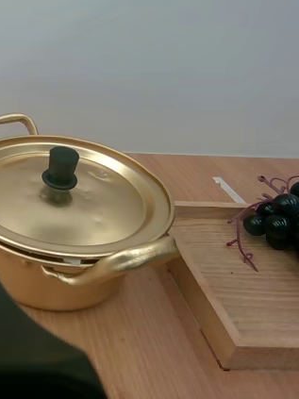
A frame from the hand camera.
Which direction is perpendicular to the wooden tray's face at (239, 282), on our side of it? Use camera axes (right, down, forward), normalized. [0.25, -0.82, -0.52]
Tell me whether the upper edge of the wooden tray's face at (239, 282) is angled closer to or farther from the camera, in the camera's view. Farther
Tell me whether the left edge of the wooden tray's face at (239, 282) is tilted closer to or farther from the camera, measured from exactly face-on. Closer
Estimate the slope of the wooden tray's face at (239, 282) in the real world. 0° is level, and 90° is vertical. 0 deg
